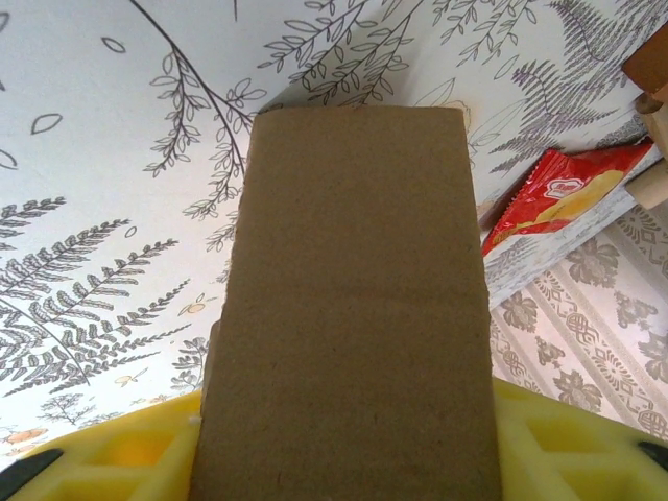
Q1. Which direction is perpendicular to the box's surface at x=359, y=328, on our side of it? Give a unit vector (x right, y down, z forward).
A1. x=0.00, y=-0.36, z=-0.93

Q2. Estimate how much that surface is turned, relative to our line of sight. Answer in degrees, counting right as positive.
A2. 4

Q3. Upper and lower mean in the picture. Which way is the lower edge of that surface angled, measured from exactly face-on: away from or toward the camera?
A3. Toward.

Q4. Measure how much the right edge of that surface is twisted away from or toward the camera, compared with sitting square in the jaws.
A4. 2 deg away.

